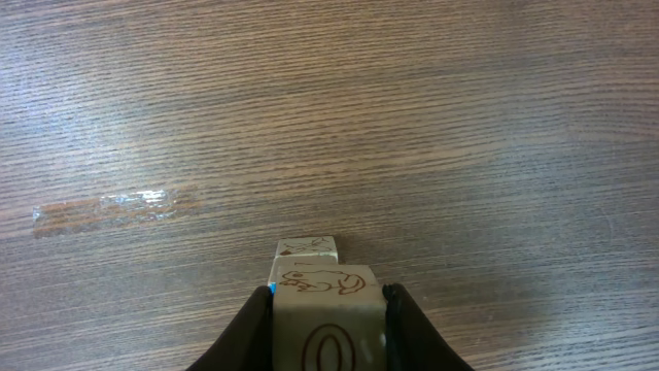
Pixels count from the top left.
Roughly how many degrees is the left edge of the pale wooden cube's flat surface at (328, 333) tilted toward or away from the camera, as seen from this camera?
toward by 4 degrees
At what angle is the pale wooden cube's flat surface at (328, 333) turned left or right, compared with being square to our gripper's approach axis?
right by 4 degrees
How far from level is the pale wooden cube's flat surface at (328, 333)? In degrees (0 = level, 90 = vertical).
11 degrees
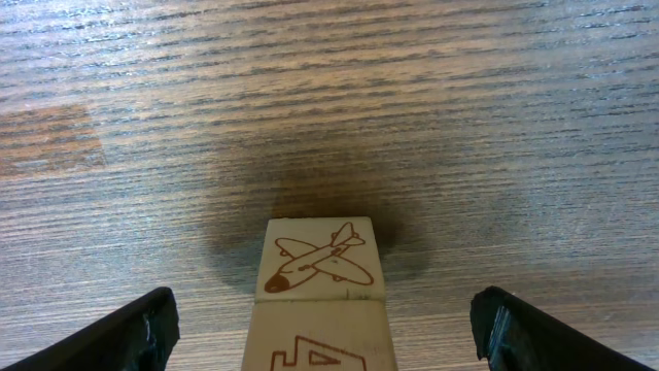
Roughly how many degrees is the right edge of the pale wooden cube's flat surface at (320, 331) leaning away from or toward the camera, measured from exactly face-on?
0 degrees
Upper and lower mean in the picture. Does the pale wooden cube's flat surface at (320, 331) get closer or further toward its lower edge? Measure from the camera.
closer
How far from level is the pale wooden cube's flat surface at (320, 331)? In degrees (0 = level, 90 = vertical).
87 degrees
